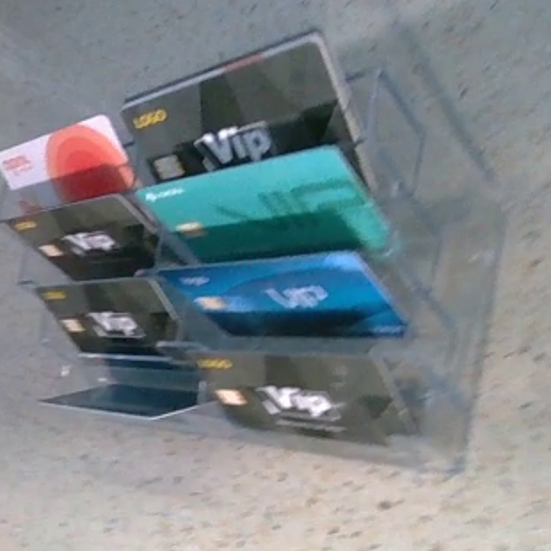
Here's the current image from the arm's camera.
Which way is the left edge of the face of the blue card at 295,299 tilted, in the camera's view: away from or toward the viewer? Away
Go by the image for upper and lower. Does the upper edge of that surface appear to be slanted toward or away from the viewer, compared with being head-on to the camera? Toward
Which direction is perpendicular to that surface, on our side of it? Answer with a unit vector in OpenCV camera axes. x=-0.30, y=0.83, z=-0.48
